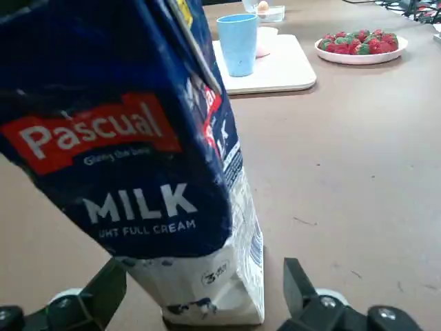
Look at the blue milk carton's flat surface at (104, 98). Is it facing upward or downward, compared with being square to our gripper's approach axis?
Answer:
down
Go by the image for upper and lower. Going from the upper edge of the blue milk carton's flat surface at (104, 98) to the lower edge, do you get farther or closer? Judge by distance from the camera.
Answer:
farther
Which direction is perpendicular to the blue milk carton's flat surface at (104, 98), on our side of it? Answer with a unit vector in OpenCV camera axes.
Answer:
(0.03, 0.58, -0.81)
